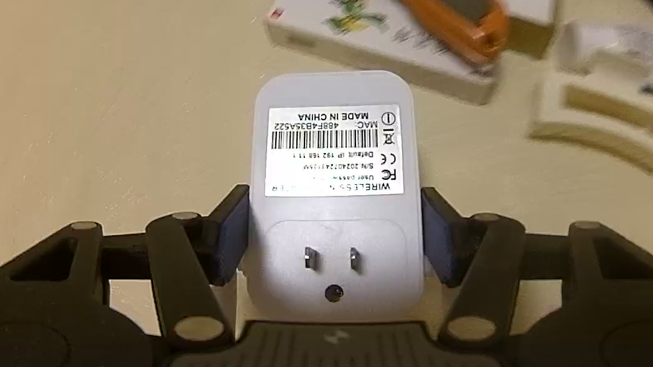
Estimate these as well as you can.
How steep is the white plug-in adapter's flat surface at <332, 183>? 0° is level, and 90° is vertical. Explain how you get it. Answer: Normal (right, down, forward): (-0.10, -0.23, -0.97)
Up: (-0.11, -0.24, -0.96)
Result: 1°
